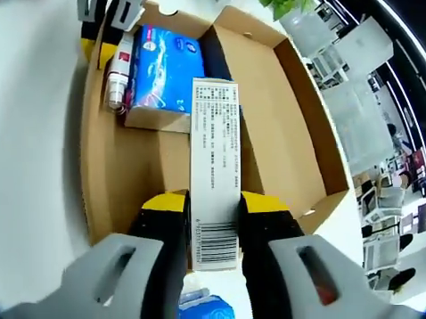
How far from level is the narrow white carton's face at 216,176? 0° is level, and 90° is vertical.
31°
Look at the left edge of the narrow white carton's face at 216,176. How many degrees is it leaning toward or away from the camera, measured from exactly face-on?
10° toward
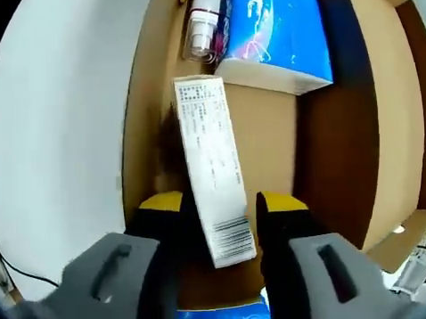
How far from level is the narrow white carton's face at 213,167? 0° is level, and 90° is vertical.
5°
